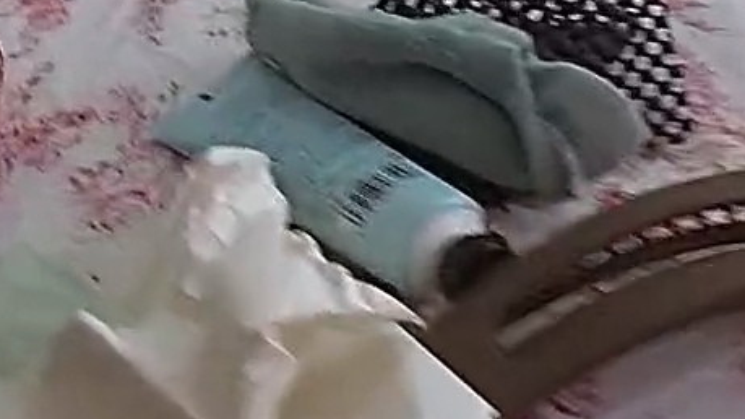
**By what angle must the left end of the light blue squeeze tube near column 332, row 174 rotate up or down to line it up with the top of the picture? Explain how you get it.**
Ends: left column 196, row 66; right column 468, row 282
Result: turn it 38° down

